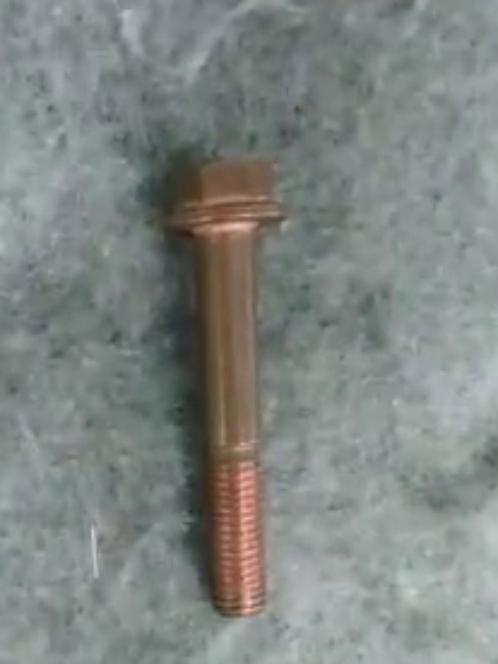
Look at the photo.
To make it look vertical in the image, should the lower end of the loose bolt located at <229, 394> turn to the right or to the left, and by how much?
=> turn it to the left by 2 degrees
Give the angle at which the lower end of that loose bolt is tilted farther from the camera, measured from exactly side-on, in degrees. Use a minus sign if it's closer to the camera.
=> 5
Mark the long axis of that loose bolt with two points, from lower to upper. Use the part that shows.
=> <236, 617> and <222, 158>
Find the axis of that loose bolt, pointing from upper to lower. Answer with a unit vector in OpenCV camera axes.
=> [0.05, 1.00, 0.03]
